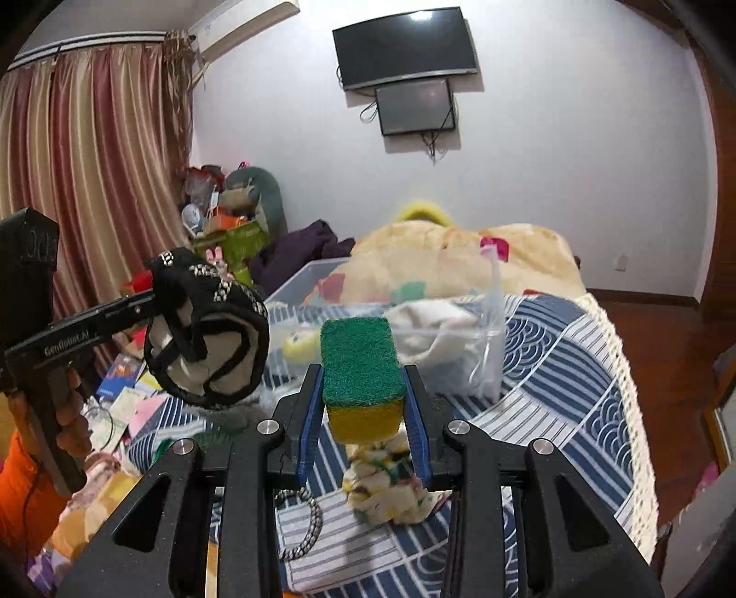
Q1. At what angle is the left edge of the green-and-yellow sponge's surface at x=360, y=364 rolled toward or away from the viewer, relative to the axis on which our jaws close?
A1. Away from the viewer by 3 degrees

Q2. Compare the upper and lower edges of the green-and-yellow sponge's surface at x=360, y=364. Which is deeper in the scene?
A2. The upper edge

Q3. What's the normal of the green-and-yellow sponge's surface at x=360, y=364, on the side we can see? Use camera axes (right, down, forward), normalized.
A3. x=-0.04, y=-0.83, z=-0.55

